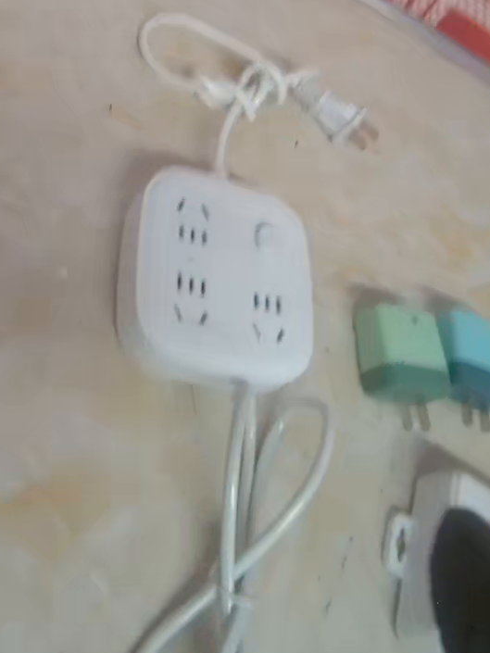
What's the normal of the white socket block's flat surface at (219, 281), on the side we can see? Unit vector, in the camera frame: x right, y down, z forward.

[0.52, -0.27, -0.81]

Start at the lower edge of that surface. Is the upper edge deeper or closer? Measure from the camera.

Deeper.

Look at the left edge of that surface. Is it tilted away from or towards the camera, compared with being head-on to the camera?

Towards the camera.

